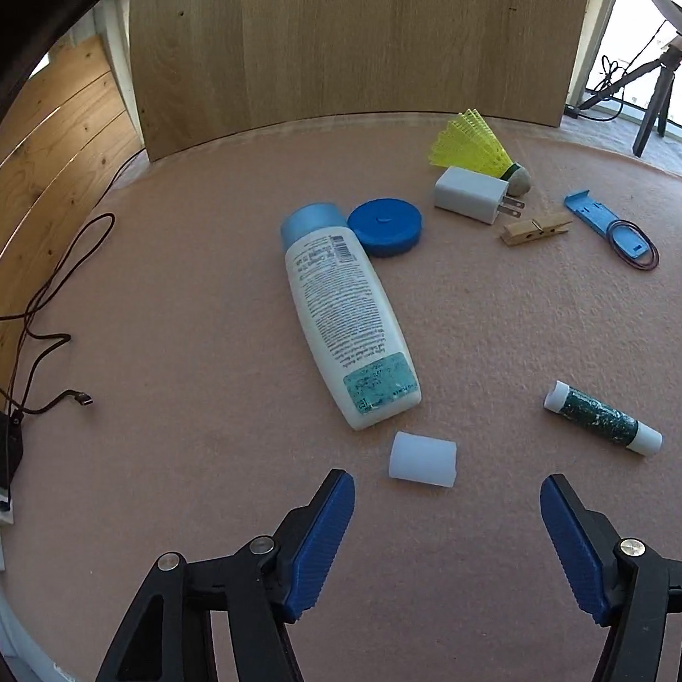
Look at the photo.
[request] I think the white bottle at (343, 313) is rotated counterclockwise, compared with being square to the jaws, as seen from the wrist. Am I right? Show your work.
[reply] Ends: upper (304, 206); lower (387, 419)
Axis, lower to upper (right, down, forward): x=-0.33, y=-0.83, z=0.45
Fingers: x=0.29, y=-0.15, z=0.95
Result: Yep.
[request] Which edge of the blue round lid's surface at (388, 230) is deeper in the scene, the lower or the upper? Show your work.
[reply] Normal (right, down, forward): x=-0.16, y=-0.48, z=-0.86
Result: Upper.
